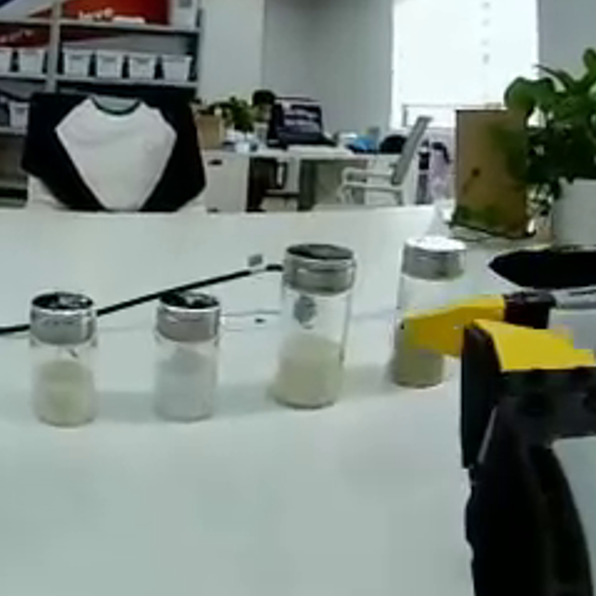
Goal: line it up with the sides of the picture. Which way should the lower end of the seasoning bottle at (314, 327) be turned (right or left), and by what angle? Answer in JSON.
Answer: {"turn": "right", "degrees": 7}
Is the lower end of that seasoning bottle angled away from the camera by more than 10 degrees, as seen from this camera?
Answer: yes
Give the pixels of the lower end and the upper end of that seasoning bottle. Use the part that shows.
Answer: (302, 408) and (323, 246)
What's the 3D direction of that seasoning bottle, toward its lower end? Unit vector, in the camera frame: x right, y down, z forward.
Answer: [-0.09, 0.94, 0.33]
